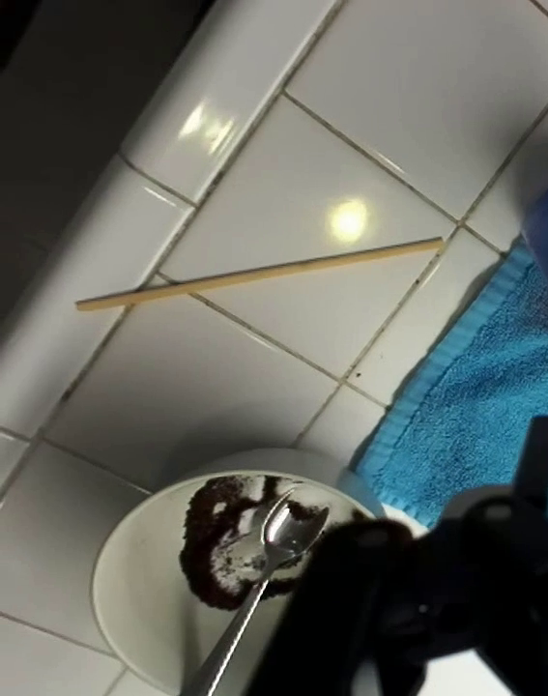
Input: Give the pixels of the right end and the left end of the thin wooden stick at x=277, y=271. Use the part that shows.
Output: x=443, y=242 and x=76, y=307
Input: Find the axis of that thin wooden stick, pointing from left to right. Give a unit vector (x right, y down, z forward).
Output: x=0.94, y=-0.20, z=-0.29
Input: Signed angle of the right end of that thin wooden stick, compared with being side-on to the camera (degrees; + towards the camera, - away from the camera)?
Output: 16
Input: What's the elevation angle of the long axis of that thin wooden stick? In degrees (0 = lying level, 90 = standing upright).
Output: 0 degrees
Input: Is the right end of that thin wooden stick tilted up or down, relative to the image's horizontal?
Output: up
